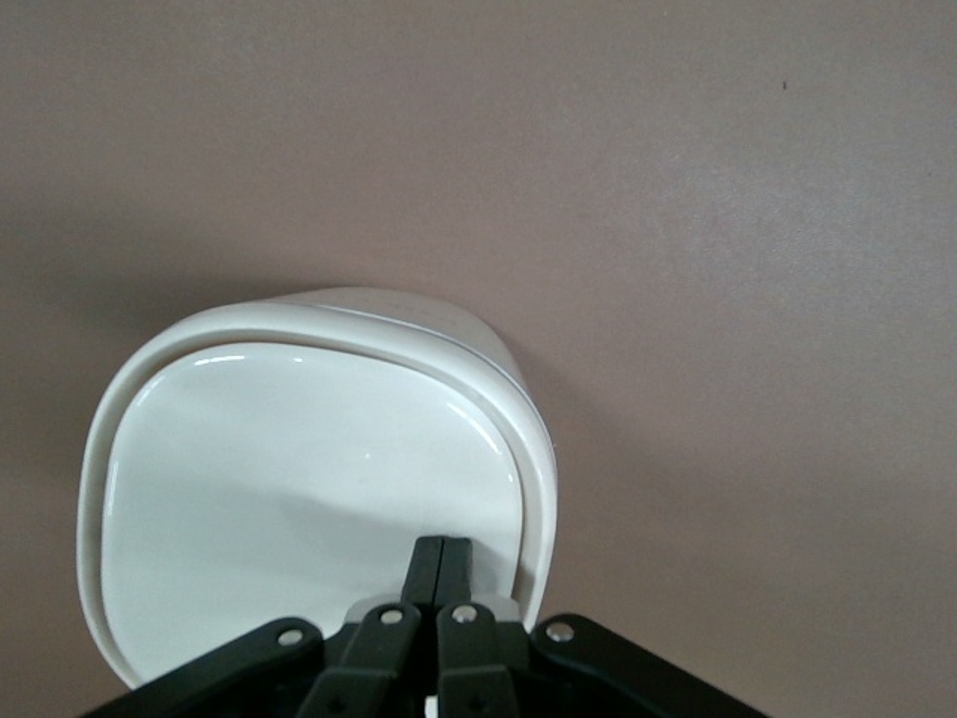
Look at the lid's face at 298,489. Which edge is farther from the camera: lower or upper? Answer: Lower
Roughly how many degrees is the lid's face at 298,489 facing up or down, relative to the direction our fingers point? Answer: 10° down
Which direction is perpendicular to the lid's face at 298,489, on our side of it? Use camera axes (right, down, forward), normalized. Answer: x=0.00, y=0.29, z=-0.96
